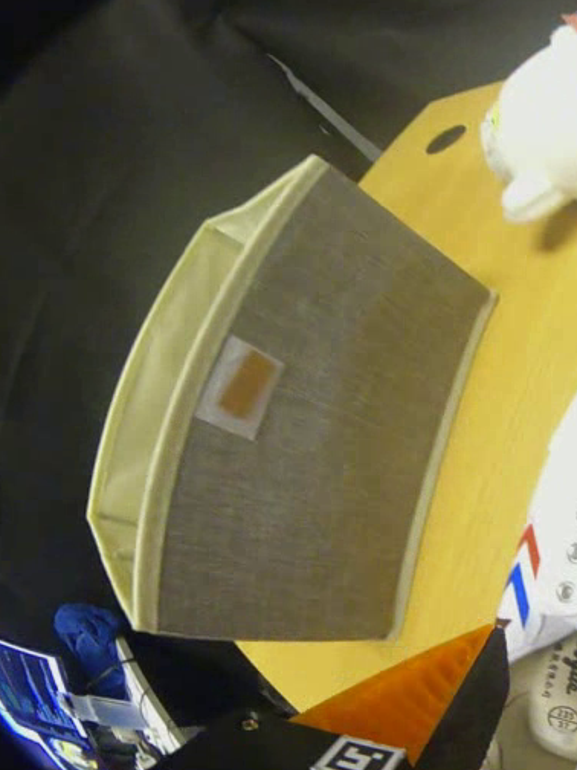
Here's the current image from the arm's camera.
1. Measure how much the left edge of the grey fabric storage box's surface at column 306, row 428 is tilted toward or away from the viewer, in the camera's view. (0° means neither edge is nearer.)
31° toward
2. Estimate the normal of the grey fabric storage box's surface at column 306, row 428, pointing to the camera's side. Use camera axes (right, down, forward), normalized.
(0.47, 0.04, -0.88)
